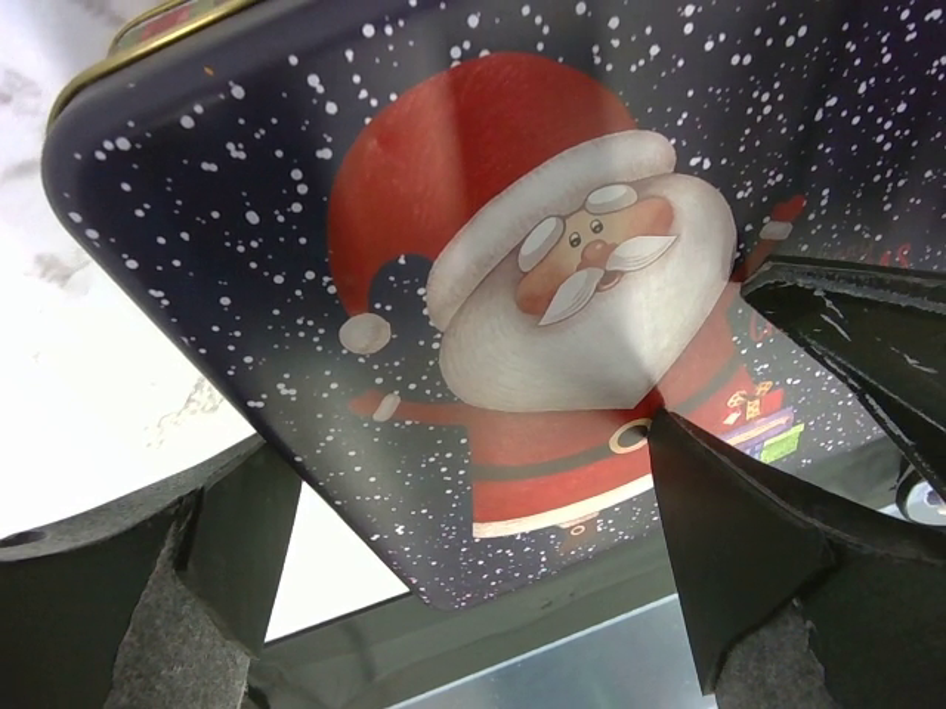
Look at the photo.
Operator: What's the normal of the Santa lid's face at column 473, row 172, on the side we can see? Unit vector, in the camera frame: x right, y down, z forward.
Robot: [0.31, 0.61, -0.73]
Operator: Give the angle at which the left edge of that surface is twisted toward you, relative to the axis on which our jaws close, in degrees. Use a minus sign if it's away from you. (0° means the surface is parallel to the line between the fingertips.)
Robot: 19
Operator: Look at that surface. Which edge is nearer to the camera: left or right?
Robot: The left edge.
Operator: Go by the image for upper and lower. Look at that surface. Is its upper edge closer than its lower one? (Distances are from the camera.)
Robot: Yes.
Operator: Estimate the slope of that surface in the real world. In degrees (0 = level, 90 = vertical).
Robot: 1 degree.
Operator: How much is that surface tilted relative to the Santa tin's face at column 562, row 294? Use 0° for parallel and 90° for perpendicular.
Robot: 1 degree.
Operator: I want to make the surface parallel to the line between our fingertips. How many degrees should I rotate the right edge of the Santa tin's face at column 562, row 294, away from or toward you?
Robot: Turn it toward me by 18 degrees.
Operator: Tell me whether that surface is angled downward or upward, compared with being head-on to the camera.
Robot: Downward.
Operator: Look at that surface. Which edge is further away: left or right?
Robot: The right edge.
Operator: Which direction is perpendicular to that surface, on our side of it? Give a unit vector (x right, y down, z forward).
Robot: [0.31, 0.60, -0.74]
